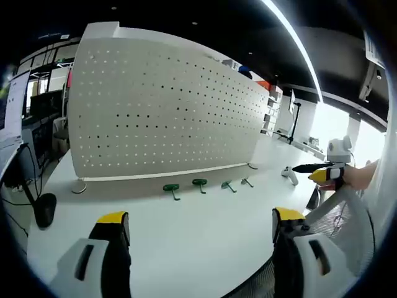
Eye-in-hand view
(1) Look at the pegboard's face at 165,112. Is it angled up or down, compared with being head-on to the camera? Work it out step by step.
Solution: Normal (right, down, forward): (0.50, 0.38, -0.78)
Result: Down.
